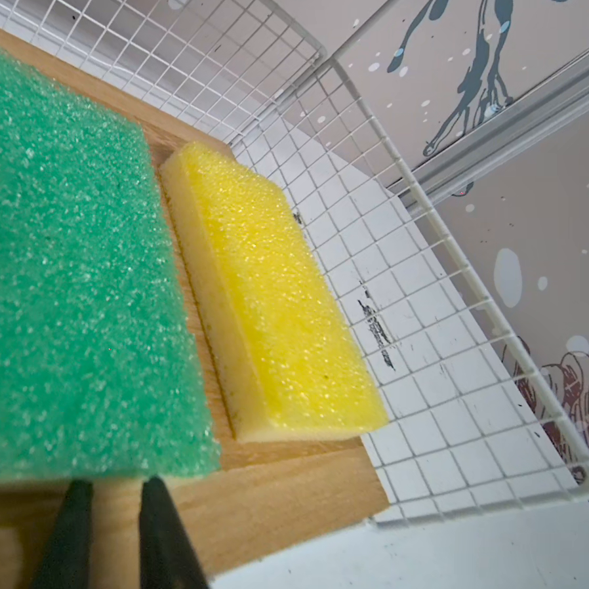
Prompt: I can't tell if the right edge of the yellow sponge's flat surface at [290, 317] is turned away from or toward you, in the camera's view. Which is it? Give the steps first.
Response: Normal (right, down, forward): x=0.77, y=-0.49, z=-0.41
Result: away from me

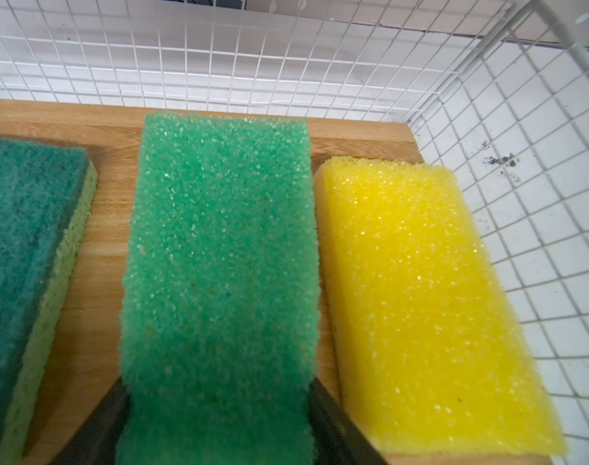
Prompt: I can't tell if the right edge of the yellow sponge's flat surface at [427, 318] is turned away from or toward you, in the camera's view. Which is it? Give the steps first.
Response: Normal (right, down, forward): x=0.31, y=-0.41, z=-0.86
Result: away from me

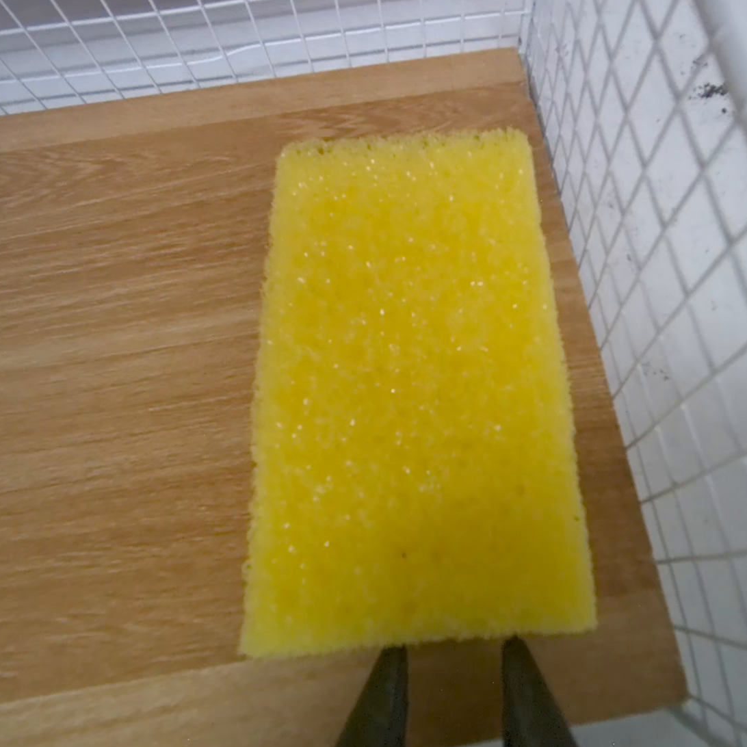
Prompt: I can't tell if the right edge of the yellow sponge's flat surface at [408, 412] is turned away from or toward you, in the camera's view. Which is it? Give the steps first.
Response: Normal (right, down, forward): x=-0.21, y=-0.37, z=-0.91
Result: toward me

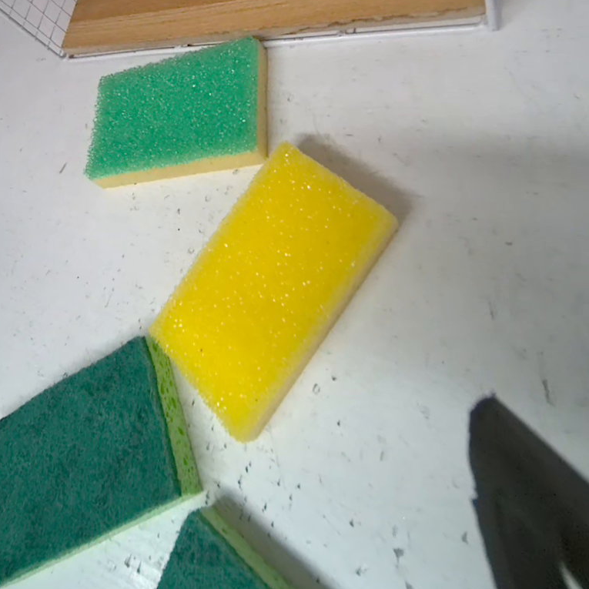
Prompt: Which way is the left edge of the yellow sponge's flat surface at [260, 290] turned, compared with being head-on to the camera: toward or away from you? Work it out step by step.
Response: Normal (right, down, forward): x=-0.33, y=-0.14, z=-0.93
Result: away from me

